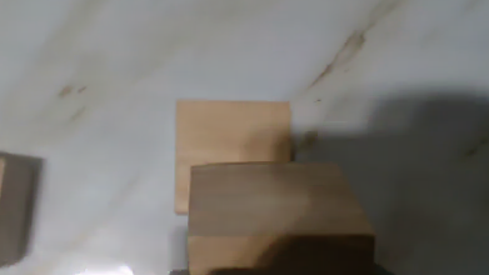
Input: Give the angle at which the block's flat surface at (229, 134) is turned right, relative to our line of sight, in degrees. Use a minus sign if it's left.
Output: 5
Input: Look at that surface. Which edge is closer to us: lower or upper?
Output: the lower edge
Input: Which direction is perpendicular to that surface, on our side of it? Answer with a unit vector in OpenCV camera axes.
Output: (0.11, -0.15, -0.98)
